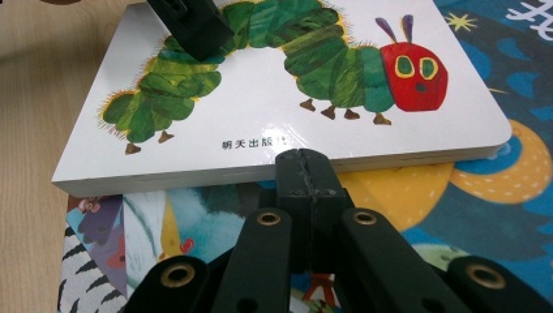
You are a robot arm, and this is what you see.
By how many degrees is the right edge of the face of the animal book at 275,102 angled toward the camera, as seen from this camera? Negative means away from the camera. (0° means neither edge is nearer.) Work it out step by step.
Normal (right, down, forward): [-0.10, -0.50, -0.86]
Result: 8
